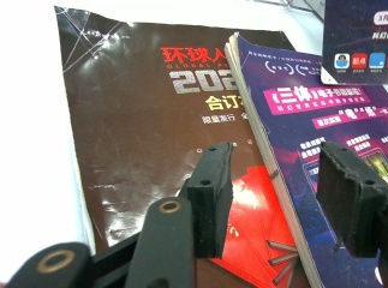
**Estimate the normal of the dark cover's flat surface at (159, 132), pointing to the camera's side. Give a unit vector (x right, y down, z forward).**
[0.18, -0.54, -0.82]

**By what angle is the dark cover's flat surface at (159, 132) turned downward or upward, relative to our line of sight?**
Up by 35°

